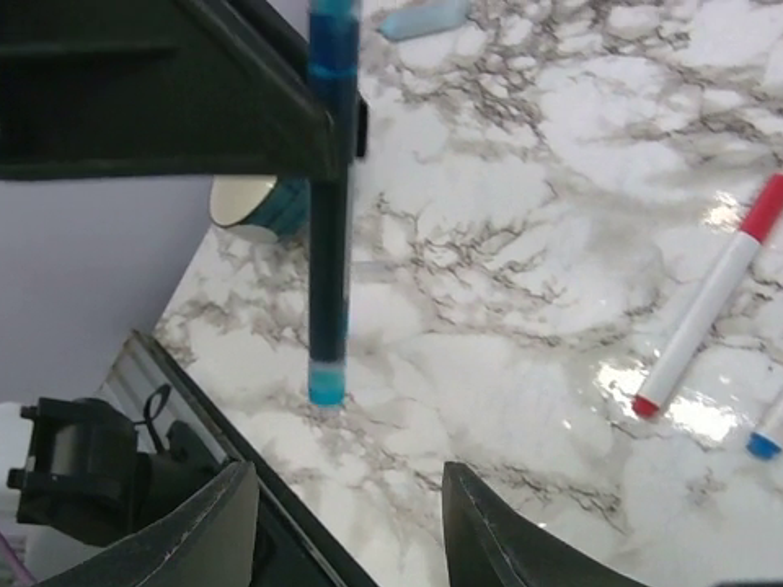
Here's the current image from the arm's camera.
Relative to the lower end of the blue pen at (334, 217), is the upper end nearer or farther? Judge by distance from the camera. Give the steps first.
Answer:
Ends: upper (346, 0); lower (323, 405)
Axis, lower to upper (right, down, forward): (0.11, -0.88, -0.47)
Result: Nearer
